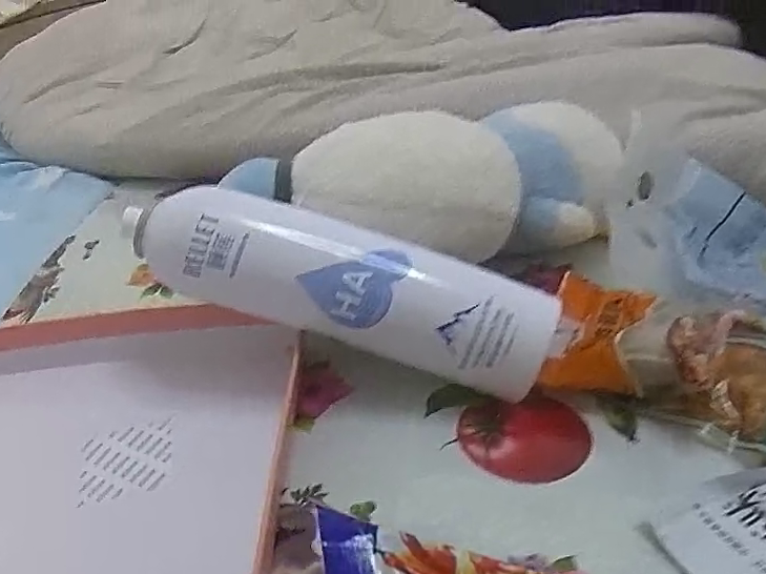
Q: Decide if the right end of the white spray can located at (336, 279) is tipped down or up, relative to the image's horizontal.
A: Down
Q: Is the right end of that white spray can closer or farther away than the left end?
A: Closer
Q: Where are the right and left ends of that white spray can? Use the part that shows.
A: (545, 362) and (125, 213)
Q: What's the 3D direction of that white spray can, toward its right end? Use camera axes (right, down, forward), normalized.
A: x=0.92, y=0.37, z=-0.10
